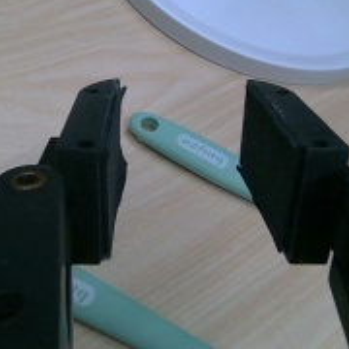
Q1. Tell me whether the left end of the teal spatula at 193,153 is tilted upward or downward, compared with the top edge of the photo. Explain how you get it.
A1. Ends: left 131,116; right 258,191
Result: up

